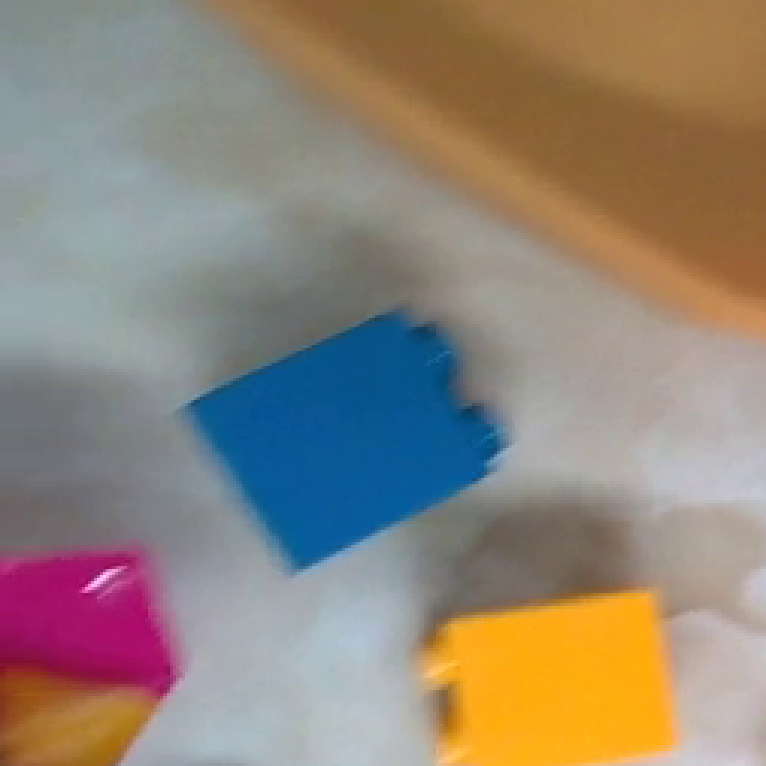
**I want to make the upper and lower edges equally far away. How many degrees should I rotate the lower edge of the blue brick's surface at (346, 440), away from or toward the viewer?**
turn it away from the viewer by 4°

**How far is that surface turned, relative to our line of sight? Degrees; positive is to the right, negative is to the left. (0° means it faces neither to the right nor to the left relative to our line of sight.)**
-3

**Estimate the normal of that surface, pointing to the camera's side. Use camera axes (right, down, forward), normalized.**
x=-0.03, y=-0.12, z=-0.99

